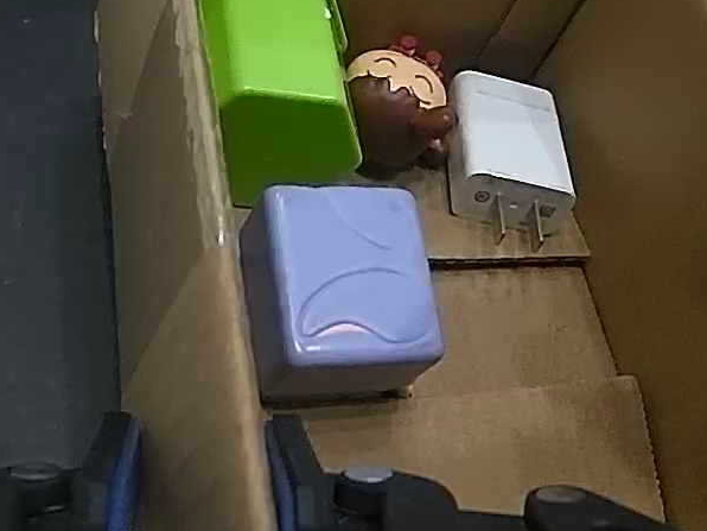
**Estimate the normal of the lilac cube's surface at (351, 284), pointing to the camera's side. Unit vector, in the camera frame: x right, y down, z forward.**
x=0.35, y=-0.40, z=-0.84

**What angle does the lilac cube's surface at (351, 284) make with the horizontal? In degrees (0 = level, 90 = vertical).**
8°.

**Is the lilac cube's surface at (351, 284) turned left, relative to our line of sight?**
Nope.

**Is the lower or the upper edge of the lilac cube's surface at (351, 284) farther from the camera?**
Upper.

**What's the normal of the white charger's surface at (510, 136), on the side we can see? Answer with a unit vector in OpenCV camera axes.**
x=0.27, y=-0.54, z=-0.79

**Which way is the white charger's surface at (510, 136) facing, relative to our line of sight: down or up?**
Up.

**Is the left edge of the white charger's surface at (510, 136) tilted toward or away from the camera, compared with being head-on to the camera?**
Toward.

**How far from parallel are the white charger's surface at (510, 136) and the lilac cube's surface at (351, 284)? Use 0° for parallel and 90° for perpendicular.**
10°.

